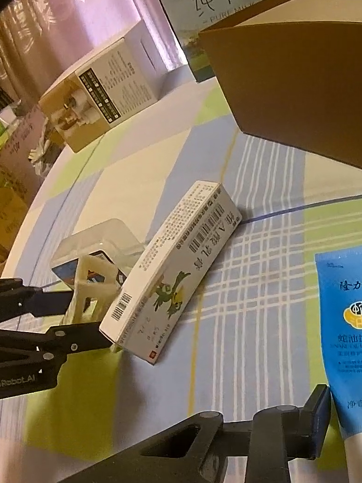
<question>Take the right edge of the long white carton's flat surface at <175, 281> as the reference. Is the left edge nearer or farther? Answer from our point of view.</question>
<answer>Nearer.</answer>
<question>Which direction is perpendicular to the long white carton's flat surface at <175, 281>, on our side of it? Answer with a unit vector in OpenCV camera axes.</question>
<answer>[0.58, 0.16, -0.80]</answer>
